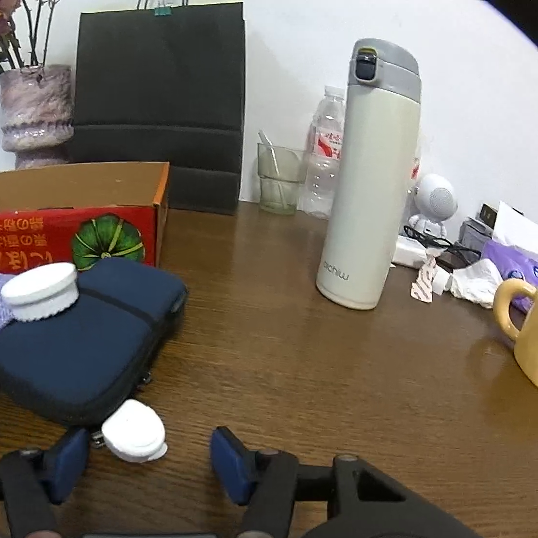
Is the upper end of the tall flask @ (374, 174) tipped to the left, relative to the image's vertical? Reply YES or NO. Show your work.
Ends: upper (388, 41); lower (341, 306)
Result: NO

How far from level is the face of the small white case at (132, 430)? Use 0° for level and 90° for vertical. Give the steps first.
Normal (right, down, forward): (0.23, -0.85, -0.47)
Up: (0.17, -0.91, -0.38)
Result: 7 degrees

